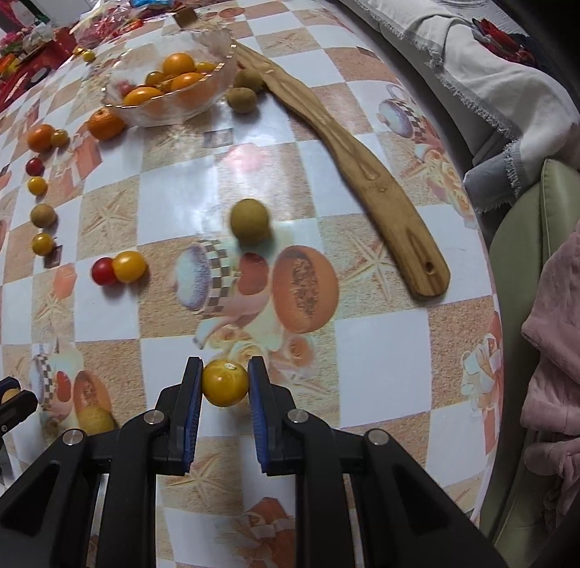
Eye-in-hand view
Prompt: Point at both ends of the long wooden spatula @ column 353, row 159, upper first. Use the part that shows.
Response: column 235, row 47 and column 437, row 298

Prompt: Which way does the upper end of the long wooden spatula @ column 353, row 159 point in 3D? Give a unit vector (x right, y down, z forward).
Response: x=-0.44, y=-0.88, z=0.17

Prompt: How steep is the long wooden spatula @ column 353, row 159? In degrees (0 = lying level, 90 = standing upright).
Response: 1°

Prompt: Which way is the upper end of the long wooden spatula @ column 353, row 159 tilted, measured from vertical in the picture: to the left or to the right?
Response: To the left

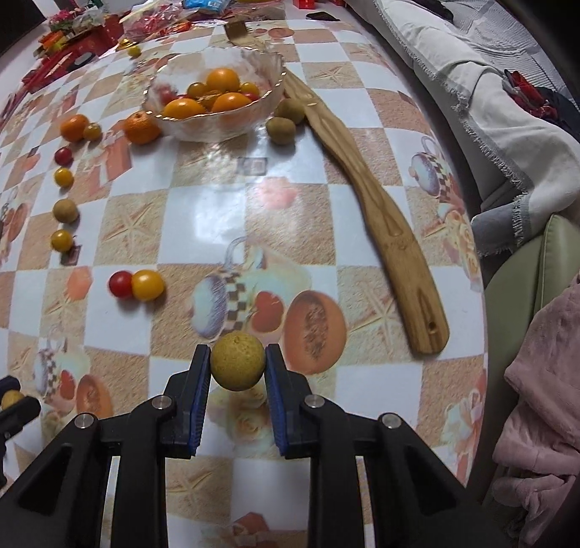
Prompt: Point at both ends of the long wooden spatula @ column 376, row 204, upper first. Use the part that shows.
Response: column 282, row 73 and column 433, row 354

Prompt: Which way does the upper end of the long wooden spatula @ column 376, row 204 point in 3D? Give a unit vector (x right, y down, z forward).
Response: x=-0.32, y=-0.92, z=0.24

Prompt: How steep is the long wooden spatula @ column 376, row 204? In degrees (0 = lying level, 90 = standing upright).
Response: 1°

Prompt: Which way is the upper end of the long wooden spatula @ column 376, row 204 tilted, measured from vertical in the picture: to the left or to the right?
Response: To the left

